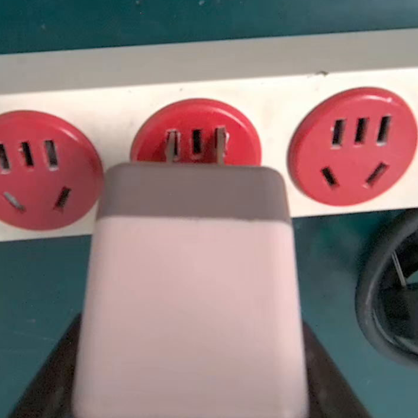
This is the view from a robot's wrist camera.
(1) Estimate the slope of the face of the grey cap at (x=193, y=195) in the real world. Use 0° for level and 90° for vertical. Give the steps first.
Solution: Normal (right, down, forward): x=0.04, y=-0.56, z=-0.83
Up: x=0.12, y=0.72, z=-0.69
Result: 80 degrees
